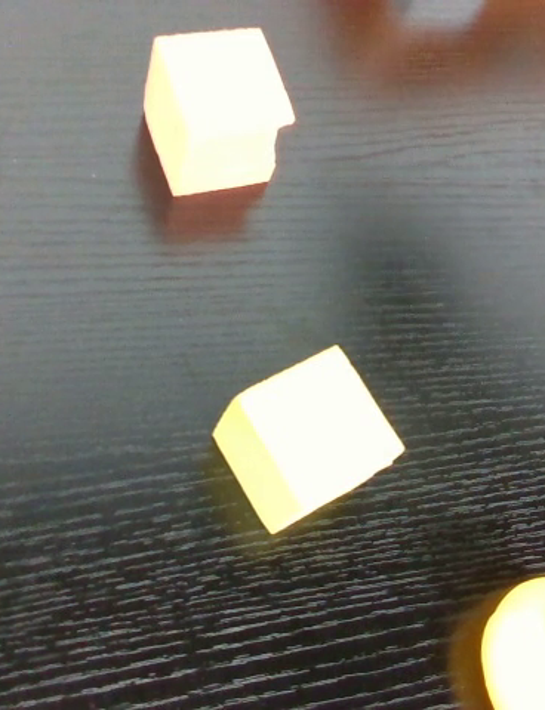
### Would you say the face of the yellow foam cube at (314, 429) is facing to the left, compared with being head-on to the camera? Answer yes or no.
no

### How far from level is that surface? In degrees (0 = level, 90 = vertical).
1 degree

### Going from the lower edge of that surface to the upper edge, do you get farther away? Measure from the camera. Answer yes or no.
yes

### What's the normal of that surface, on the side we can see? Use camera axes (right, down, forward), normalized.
(0.24, -0.41, -0.88)

